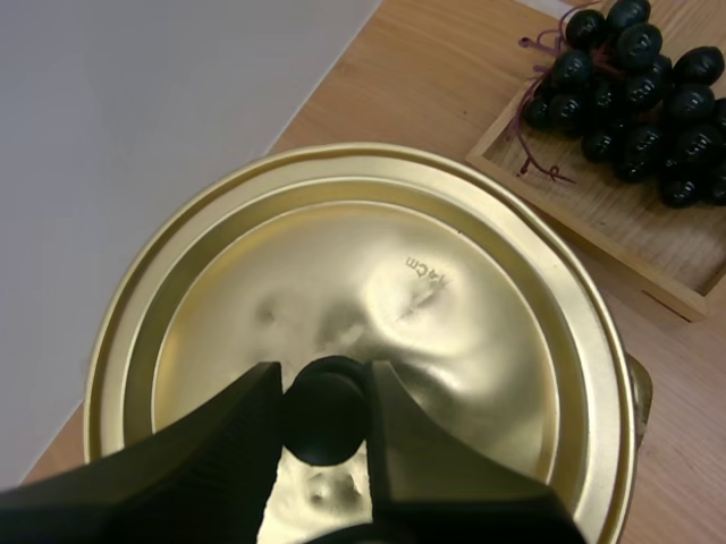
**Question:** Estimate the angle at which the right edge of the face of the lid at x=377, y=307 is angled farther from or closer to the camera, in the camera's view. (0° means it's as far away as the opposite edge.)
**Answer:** 7 degrees closer

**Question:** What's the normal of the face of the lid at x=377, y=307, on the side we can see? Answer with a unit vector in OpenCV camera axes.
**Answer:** [-0.16, -0.09, -0.98]

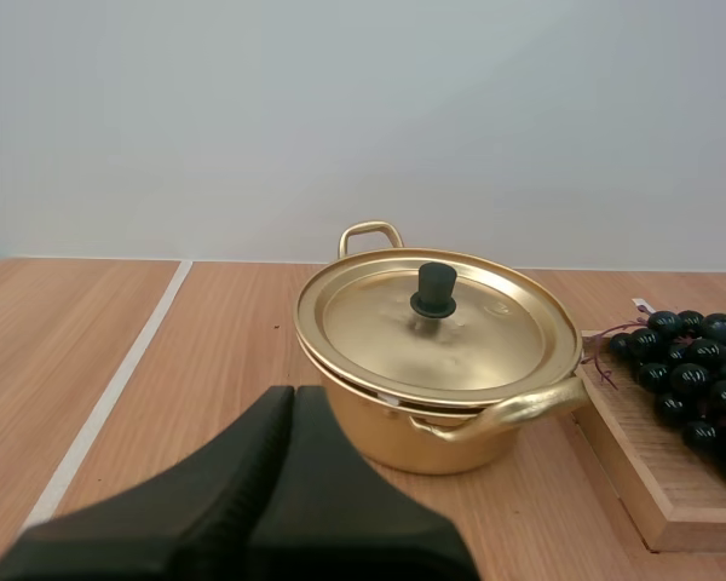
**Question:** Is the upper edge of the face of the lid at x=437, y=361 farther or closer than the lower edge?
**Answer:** farther

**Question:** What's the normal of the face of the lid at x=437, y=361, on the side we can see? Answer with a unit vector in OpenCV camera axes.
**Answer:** [0.04, -0.87, -0.49]

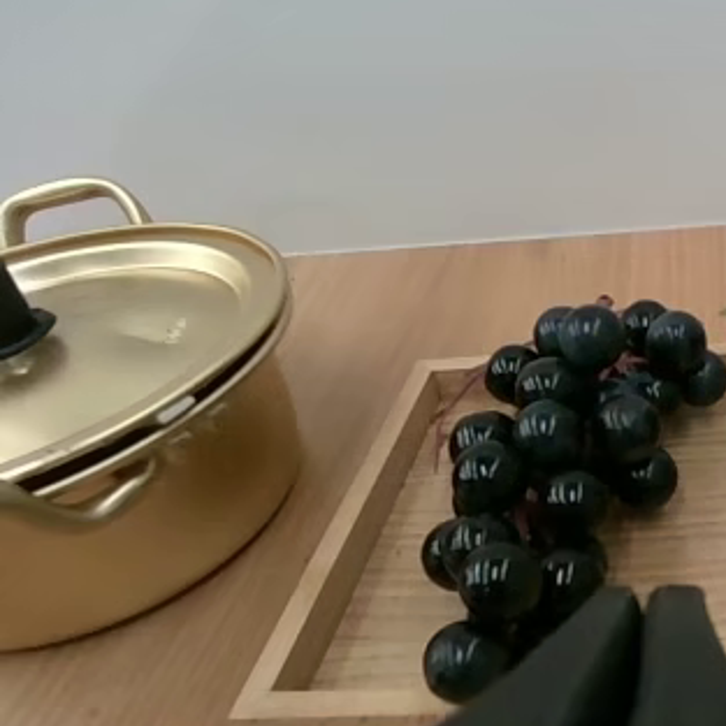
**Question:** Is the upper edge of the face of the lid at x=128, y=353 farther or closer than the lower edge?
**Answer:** farther

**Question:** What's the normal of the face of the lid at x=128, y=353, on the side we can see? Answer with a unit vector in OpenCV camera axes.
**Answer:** [-0.24, -0.83, -0.51]

